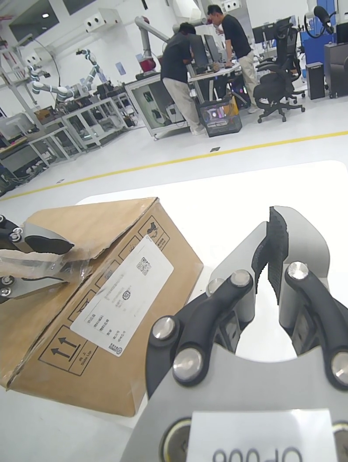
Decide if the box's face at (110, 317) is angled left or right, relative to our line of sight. Right
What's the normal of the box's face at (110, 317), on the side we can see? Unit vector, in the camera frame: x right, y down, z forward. [0.73, -0.01, -0.68]
